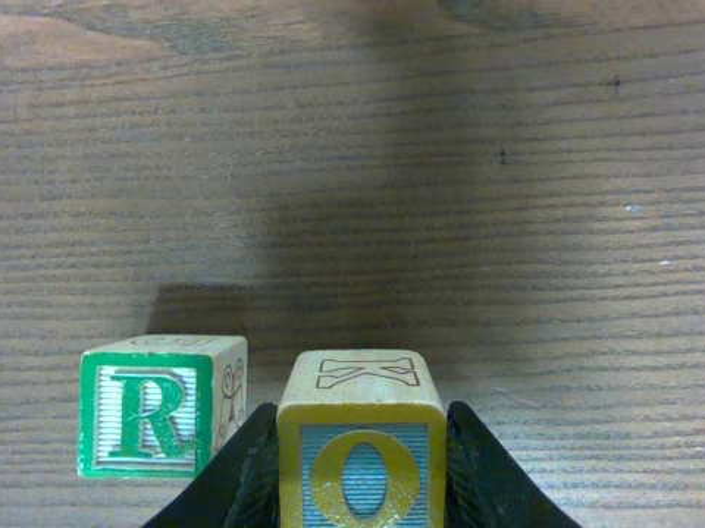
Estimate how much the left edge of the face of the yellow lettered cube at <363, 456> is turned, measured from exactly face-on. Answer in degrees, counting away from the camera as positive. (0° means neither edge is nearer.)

2

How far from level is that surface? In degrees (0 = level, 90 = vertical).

2°

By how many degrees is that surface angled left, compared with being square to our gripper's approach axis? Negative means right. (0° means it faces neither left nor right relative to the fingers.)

4

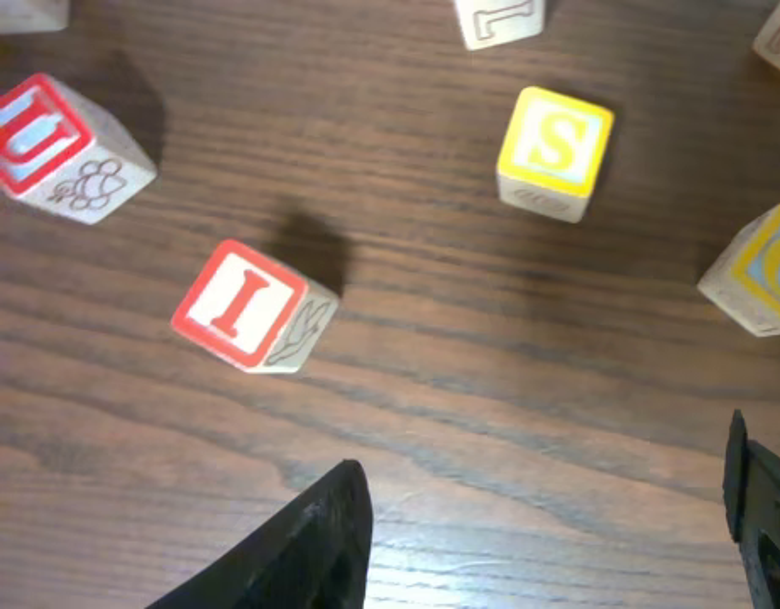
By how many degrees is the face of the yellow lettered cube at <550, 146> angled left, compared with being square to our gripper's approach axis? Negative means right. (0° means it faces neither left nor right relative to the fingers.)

-1

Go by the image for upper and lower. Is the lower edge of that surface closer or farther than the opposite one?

closer

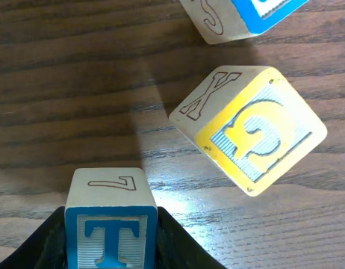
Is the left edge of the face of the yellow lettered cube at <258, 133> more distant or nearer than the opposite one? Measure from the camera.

nearer

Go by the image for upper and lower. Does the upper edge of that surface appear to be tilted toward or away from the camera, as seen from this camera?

toward the camera

